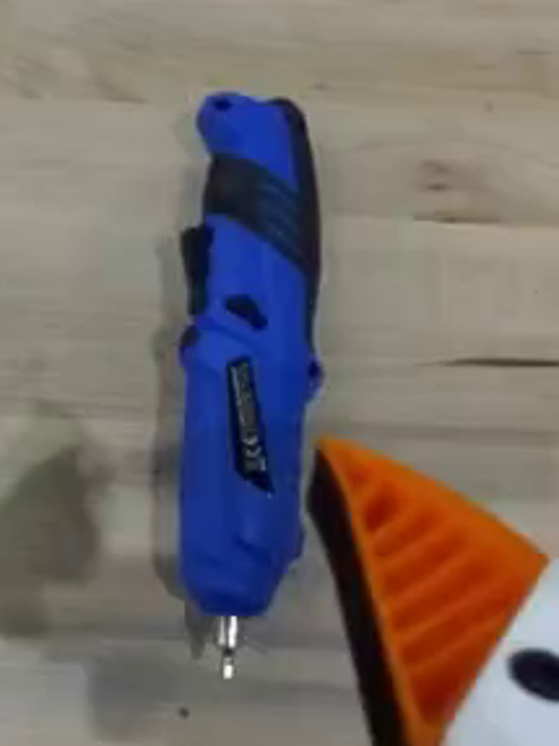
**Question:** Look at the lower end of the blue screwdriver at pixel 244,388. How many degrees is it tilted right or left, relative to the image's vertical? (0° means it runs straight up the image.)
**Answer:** 4° left

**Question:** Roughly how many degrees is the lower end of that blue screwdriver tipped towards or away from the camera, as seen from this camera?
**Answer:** 10° towards

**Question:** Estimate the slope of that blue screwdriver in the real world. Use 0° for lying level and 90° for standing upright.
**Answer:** 2°

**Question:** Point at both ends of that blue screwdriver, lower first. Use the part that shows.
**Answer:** 225,677 and 263,94

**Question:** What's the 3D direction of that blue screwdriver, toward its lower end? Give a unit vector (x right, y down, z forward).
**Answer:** (-0.05, 0.98, -0.17)

